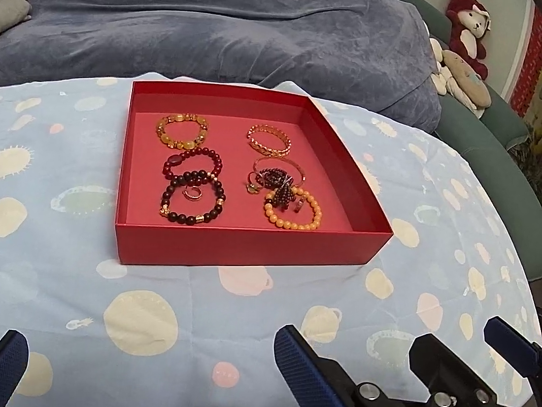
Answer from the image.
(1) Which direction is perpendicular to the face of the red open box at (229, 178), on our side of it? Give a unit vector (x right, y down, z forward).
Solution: (0.31, -0.67, -0.67)
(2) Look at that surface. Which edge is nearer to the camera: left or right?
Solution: the left edge
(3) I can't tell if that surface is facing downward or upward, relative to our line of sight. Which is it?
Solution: upward
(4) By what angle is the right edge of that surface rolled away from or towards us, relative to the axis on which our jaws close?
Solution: towards us by 1°
